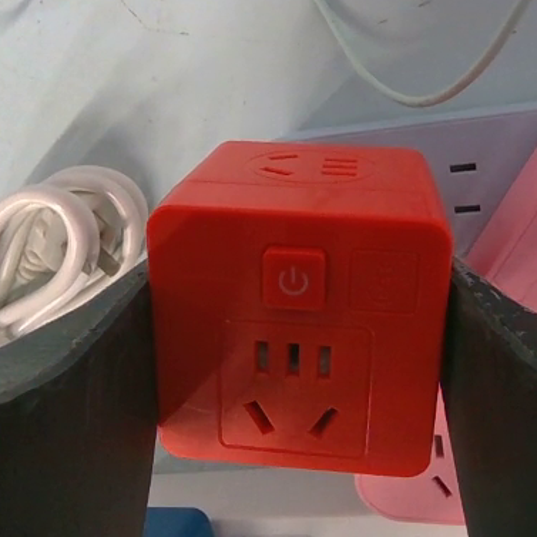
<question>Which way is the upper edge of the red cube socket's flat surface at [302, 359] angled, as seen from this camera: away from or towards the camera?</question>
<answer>Towards.</answer>
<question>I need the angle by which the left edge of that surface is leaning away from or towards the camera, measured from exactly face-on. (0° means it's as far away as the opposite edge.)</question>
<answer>7° away.</answer>
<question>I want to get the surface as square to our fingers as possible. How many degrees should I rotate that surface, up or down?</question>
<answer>Turn it 40° down.</answer>
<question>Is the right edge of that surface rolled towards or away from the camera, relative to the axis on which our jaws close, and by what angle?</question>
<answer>6° towards.</answer>
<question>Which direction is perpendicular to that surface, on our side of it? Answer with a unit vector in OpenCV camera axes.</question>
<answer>[-0.16, 0.30, -0.94]</answer>
